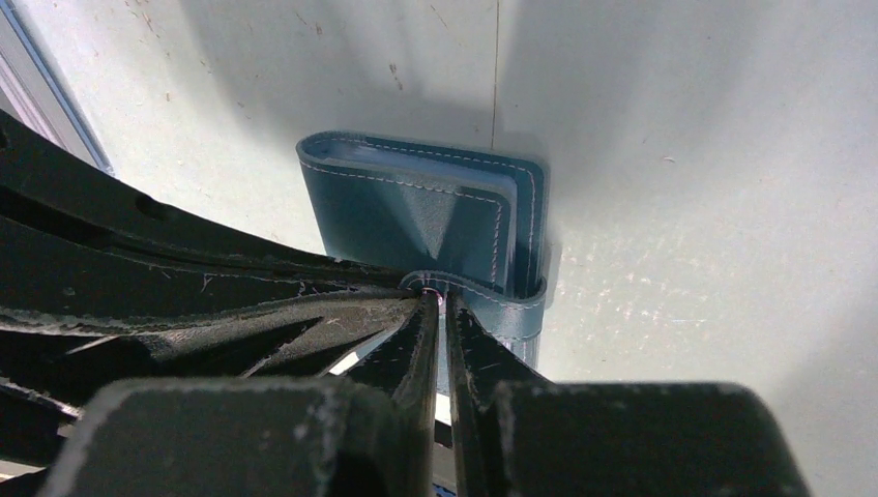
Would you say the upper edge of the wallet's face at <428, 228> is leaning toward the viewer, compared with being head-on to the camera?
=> yep
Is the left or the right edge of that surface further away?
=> the left edge
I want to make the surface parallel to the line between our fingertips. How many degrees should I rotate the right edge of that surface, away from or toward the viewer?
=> turn it away from the viewer by 23°
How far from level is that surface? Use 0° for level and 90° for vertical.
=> 2°
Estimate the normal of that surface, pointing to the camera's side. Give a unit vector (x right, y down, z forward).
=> (-0.40, 0.59, -0.70)
